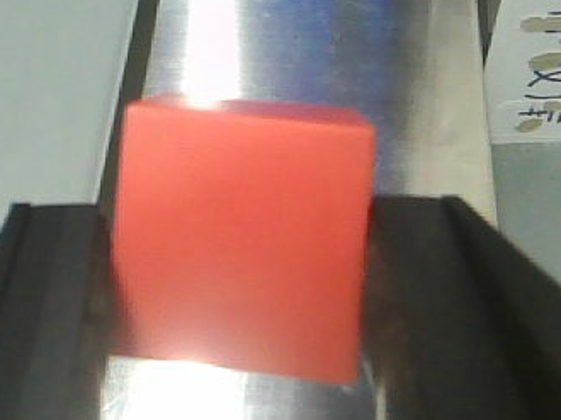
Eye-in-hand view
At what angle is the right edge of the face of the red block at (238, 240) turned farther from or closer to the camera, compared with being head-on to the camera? 4 deg closer to the camera
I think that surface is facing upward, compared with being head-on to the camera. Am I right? no
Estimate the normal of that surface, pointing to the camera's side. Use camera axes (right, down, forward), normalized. [-0.02, 0.21, -0.98]
